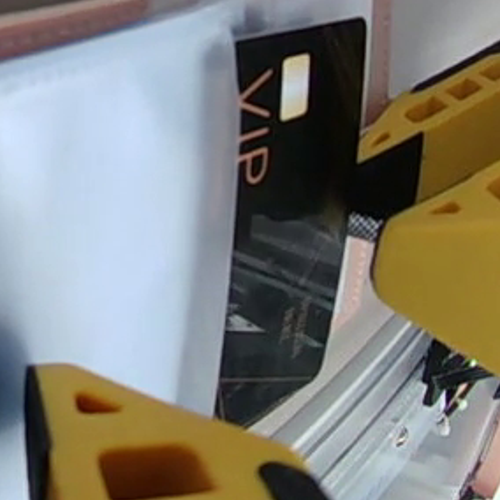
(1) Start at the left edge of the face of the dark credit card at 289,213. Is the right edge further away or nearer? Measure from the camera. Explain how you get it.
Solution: Normal (right, down, forward): x=0.79, y=0.31, z=-0.53
Result: further away
